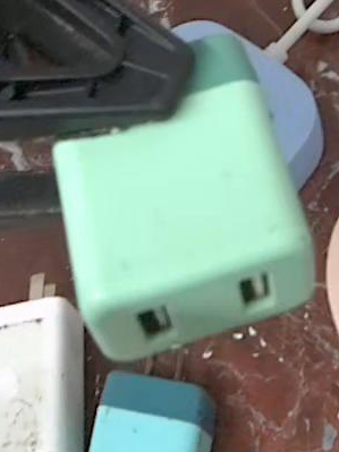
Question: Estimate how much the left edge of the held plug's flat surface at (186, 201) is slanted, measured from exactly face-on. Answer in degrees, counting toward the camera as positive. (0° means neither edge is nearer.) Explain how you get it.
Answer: Normal (right, down, forward): [-0.21, -0.32, -0.92]
Result: -12

